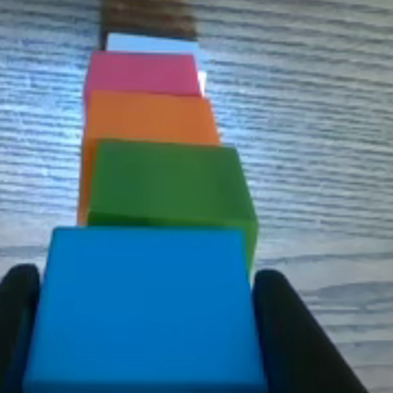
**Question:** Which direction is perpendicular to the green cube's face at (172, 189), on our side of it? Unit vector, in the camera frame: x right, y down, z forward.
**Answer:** [0.07, -0.82, -0.57]

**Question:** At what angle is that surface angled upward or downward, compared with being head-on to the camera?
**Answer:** upward by 56°

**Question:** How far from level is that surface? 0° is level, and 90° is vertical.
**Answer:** 83°

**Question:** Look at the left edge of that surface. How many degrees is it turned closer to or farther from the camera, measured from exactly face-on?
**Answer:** closer to the camera by 5°

